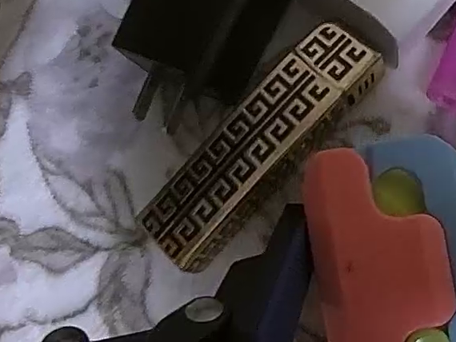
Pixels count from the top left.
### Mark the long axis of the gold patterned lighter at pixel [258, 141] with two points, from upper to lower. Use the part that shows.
[358, 33] and [163, 252]

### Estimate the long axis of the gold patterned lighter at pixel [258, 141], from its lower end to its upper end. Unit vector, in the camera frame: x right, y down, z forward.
x=0.66, y=-0.74, z=-0.09

